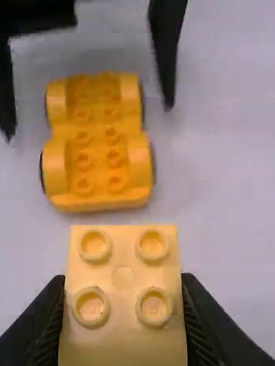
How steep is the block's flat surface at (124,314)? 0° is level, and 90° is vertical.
2°

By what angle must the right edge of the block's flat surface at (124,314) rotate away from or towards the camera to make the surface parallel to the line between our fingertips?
0°

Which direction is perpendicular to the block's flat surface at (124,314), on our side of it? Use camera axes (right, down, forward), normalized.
[0.02, -0.49, -0.87]

